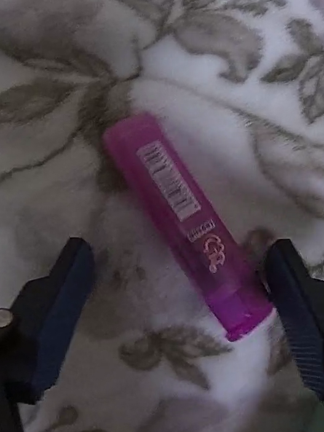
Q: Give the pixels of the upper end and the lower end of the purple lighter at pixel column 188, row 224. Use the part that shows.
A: column 126, row 117 and column 253, row 330
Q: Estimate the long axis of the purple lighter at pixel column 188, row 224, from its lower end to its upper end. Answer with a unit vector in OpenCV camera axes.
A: [-0.49, -0.85, 0.17]
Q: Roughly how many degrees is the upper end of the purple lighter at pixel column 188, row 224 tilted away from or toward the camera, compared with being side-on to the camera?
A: Away by 7°.
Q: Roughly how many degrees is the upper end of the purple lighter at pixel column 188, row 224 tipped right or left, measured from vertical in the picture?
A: Left by 31°.
